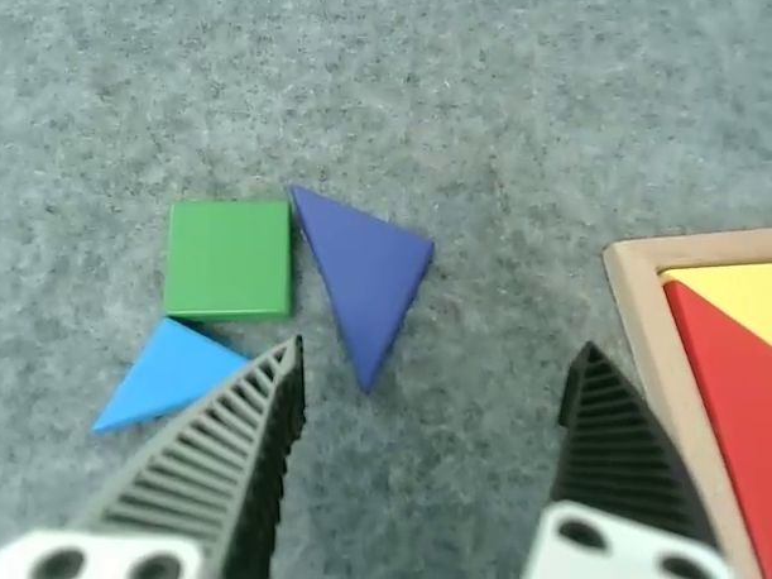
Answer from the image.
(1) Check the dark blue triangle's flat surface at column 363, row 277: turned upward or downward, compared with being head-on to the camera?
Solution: Up.
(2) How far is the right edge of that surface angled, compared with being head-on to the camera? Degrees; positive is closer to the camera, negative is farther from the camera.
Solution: 0
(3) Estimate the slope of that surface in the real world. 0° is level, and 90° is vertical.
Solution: 6 deg.
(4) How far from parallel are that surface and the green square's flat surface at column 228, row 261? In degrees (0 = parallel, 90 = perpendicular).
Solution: 2 deg.
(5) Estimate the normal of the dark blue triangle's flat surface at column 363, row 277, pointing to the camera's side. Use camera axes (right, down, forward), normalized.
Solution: x=0.04, y=-0.33, z=-0.94
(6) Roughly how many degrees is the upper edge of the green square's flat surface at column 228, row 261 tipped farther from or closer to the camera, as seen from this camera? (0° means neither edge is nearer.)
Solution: 23 deg farther.
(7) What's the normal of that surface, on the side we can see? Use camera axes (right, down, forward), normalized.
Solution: x=0.08, y=-0.34, z=-0.94
